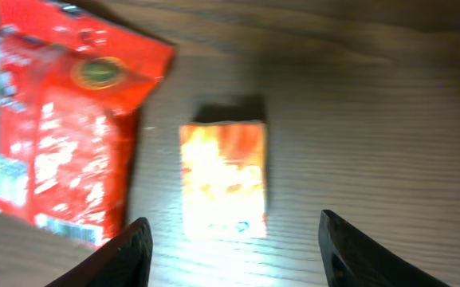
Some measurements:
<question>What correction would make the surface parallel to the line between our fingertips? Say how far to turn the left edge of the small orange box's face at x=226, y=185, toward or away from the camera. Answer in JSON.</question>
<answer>{"turn": "toward", "degrees": 5}</answer>
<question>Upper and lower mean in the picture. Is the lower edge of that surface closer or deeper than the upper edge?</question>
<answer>deeper</answer>
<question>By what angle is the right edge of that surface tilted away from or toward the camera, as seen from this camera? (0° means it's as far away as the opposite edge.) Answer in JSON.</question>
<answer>{"direction": "toward", "degrees": 6}</answer>
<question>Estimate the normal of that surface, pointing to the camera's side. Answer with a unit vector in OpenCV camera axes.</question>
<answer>x=-0.08, y=0.18, z=-0.98</answer>
